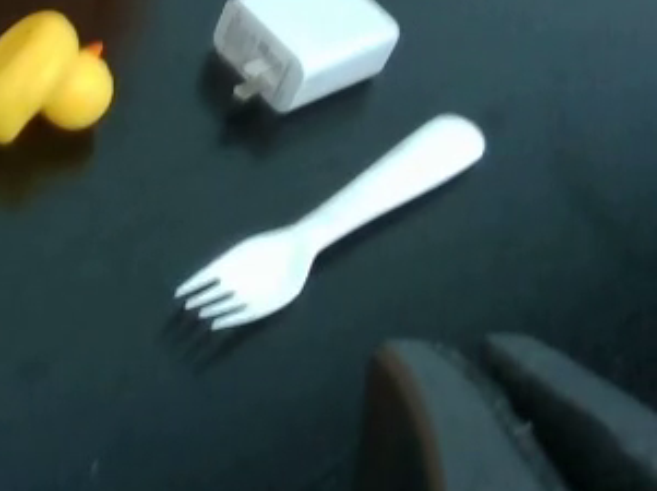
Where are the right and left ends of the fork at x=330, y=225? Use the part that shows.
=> x=473, y=123 and x=194, y=323
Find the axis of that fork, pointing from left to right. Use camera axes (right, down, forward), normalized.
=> (0.61, -0.47, 0.64)
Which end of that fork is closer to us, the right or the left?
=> left
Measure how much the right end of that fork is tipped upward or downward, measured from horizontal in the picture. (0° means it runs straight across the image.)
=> 36° up
